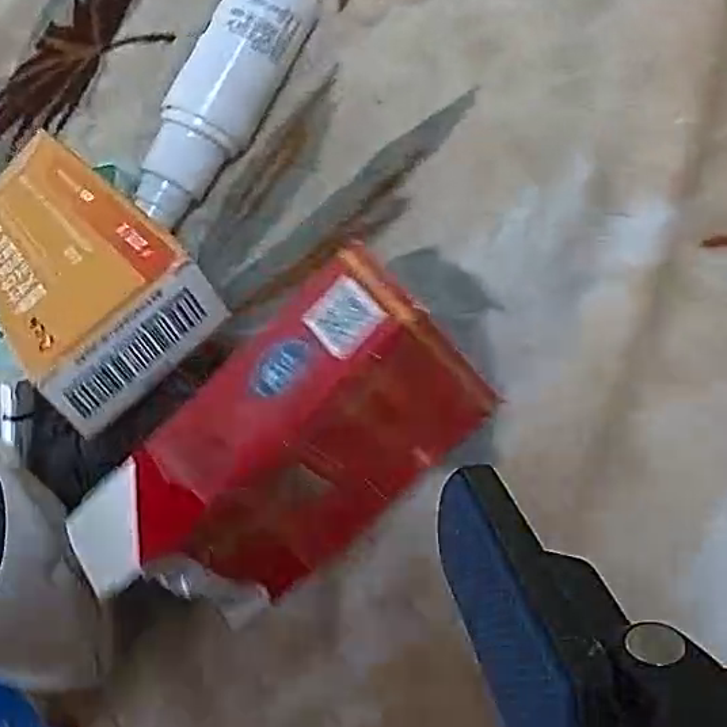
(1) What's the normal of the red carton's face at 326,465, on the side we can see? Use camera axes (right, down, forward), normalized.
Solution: [0.53, 0.62, -0.58]
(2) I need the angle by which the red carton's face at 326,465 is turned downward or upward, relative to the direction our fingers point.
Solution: 21° downward.
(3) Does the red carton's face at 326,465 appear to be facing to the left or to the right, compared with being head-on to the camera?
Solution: To the right.
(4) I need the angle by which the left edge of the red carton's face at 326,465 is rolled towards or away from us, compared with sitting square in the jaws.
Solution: 24° towards us.
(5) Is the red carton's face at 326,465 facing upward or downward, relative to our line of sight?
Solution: Downward.
